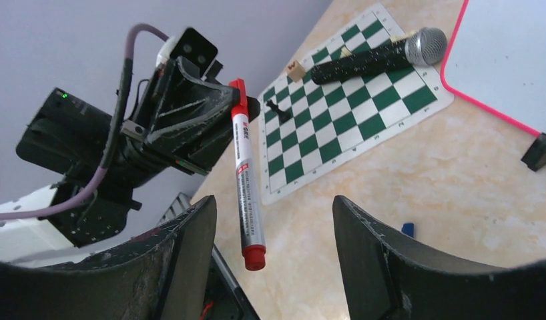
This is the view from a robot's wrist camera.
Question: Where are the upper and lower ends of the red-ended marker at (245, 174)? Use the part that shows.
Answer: (236, 79) and (255, 270)

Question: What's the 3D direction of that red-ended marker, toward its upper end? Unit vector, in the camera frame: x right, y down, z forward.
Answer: [-0.14, -0.71, 0.69]

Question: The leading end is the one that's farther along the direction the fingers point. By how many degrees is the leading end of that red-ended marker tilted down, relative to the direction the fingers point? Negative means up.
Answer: 3

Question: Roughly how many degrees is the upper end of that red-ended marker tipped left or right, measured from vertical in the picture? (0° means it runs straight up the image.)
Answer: left by 6°

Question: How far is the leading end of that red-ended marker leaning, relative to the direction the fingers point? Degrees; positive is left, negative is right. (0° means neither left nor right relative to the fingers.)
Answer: 9

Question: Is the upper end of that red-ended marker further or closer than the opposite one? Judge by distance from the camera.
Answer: further

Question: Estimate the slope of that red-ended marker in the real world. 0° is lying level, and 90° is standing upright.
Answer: 1°

